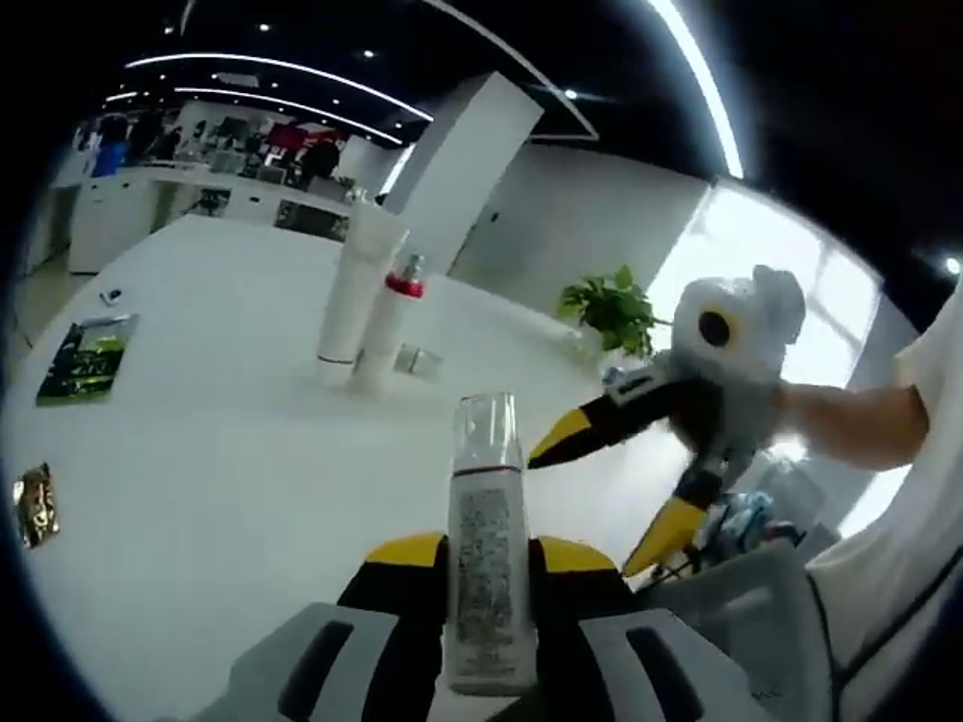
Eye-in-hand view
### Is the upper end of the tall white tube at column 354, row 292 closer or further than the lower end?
Closer.

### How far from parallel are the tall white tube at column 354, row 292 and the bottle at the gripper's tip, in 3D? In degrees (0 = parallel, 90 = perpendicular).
69°.

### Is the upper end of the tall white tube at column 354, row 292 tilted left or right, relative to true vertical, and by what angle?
Left by 2°.

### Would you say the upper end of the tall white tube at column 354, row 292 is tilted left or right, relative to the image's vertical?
Right.

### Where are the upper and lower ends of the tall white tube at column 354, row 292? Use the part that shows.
column 386, row 207 and column 331, row 380

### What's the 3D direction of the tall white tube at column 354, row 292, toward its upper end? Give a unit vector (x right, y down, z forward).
x=0.41, y=-0.86, z=-0.32

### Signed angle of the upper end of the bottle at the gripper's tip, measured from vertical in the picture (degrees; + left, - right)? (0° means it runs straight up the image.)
1

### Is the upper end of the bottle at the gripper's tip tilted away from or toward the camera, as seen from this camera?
Away from the camera.

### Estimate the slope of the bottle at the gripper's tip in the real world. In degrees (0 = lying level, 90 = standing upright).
19°.

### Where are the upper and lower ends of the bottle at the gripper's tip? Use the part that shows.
column 486, row 393 and column 491, row 695

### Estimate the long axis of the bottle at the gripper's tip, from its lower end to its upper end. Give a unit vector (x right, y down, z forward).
x=0.00, y=-0.69, z=0.73

